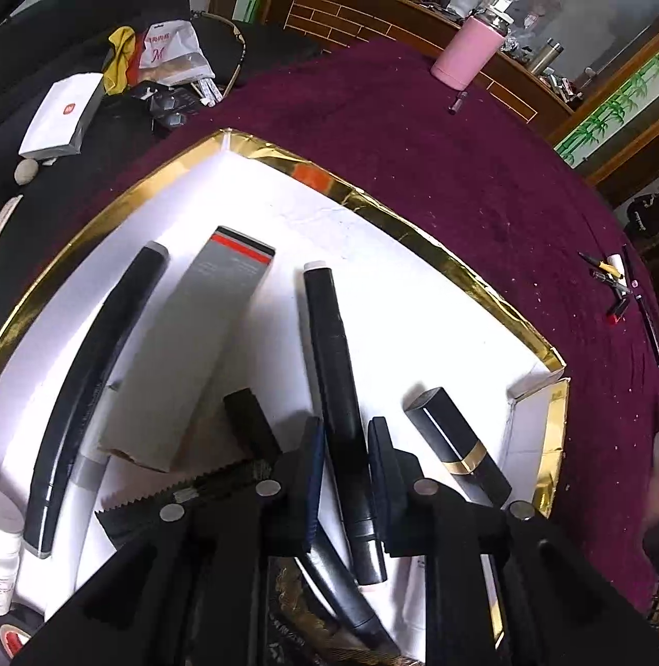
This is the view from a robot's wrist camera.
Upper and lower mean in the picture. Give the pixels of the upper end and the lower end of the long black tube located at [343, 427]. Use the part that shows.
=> [318, 267] and [370, 584]
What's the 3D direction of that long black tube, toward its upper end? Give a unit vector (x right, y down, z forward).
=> x=-0.15, y=-0.94, z=0.30
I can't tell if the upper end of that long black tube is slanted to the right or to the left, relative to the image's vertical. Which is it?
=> left
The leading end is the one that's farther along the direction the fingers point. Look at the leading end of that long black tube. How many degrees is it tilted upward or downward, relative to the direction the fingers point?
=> 59 degrees up
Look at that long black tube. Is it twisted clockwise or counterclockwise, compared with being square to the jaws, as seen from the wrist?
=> CCW
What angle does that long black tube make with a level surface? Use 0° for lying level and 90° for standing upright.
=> 0 degrees
